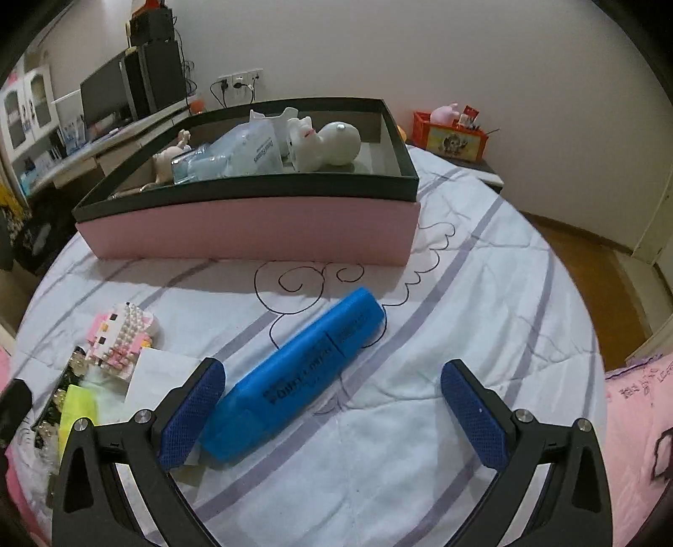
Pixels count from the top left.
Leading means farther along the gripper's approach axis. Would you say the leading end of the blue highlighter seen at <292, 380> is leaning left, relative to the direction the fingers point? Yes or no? No
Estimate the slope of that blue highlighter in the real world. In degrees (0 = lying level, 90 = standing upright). 1°
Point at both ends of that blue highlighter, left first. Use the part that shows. <204, 453> and <378, 301>
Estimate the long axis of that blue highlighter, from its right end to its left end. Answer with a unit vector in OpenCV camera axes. [-0.70, 0.56, -0.45]
